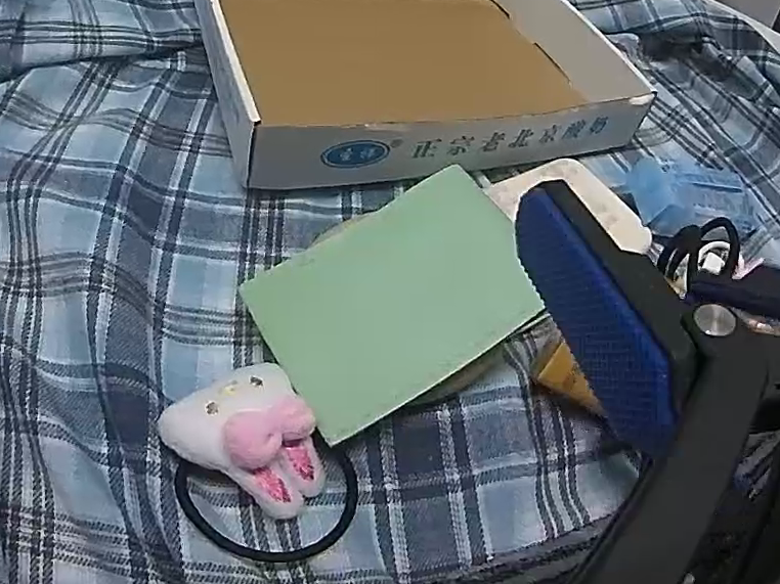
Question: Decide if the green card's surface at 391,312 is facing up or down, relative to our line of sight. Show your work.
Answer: Normal (right, down, forward): [-0.03, -0.41, -0.91]
Result: Up.

